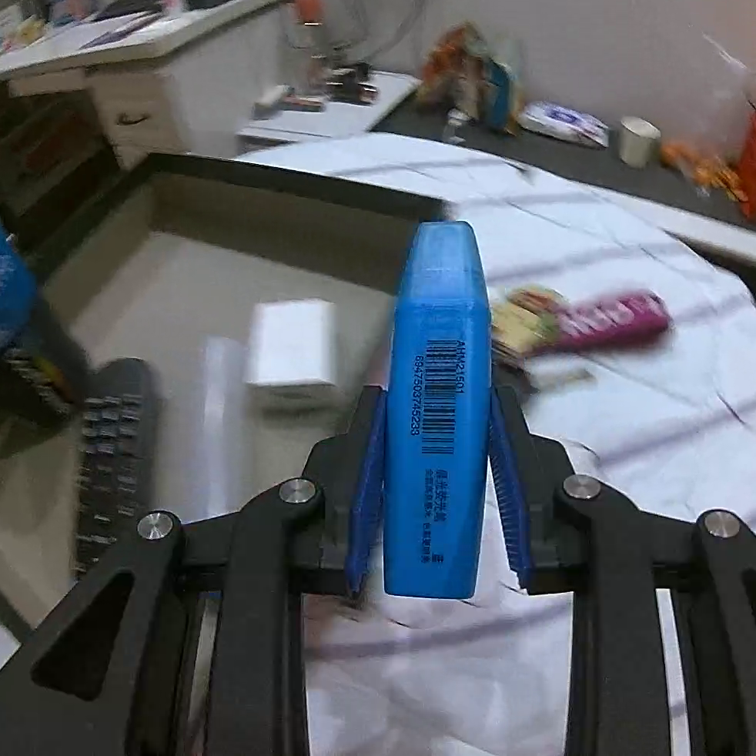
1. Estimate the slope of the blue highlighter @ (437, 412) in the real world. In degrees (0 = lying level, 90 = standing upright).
12°
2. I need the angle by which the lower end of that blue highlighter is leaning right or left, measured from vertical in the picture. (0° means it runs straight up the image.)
1° left
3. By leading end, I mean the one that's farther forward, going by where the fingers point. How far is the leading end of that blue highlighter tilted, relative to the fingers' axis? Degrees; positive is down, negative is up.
-44
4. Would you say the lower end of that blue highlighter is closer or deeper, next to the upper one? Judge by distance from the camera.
closer
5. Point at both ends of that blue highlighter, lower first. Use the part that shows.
(434, 600) and (439, 221)
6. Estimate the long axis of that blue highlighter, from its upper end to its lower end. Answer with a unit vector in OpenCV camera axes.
(-0.07, 0.94, -0.32)
